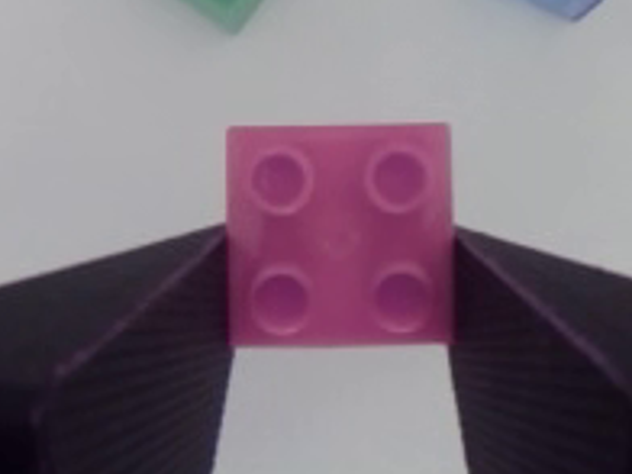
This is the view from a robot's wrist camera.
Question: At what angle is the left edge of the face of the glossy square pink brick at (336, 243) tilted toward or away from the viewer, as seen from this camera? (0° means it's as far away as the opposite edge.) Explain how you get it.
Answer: Normal (right, down, forward): [-0.07, 0.12, -0.99]
Result: 2 deg away.

